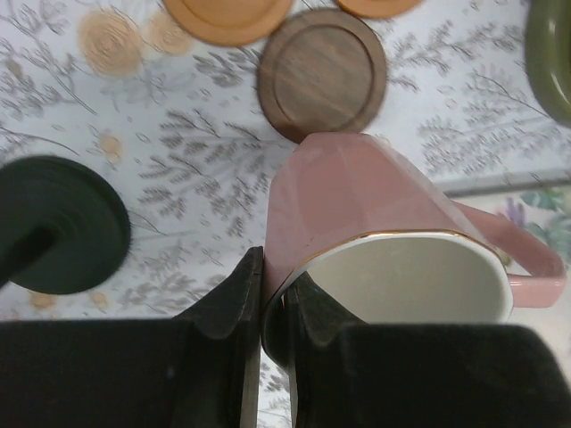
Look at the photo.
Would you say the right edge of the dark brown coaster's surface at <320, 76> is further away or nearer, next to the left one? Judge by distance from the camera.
Further away
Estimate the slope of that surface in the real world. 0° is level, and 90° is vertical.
1 degree
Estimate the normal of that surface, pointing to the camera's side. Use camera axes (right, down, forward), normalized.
[0.09, 0.37, -0.92]
